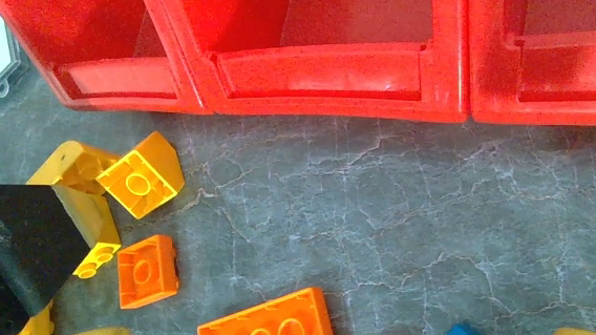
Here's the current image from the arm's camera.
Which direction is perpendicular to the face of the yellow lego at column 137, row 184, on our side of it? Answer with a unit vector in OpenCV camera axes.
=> (-0.06, 0.39, -0.92)
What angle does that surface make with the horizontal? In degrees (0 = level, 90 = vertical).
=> 46°.
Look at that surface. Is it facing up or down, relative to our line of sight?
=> Down.
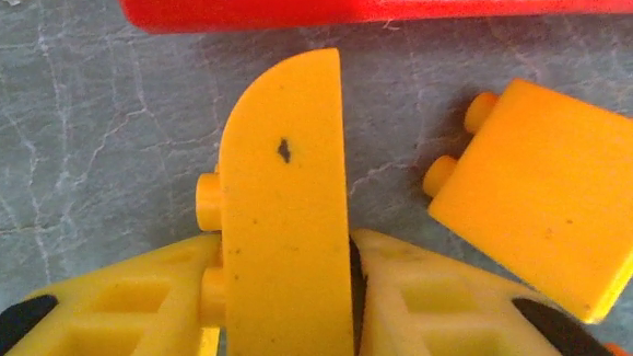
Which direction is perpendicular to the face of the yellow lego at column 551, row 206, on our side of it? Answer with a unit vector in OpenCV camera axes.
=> (-0.51, -0.16, -0.84)
